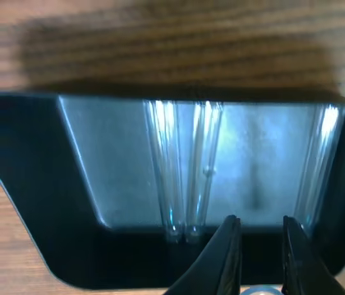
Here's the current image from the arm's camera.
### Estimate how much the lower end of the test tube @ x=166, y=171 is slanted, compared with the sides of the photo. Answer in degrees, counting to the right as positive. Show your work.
Ends: lower x=176, y=242; upper x=157, y=100
Result: 7

